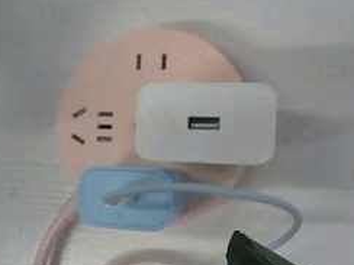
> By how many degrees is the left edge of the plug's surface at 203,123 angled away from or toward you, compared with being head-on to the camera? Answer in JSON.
{"direction": "away", "degrees": 6}
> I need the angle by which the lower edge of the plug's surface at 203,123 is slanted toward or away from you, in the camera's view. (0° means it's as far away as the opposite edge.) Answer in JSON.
{"direction": "toward", "degrees": 3}
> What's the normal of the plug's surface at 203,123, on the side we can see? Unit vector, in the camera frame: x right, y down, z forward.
[-0.15, -0.04, -0.99]
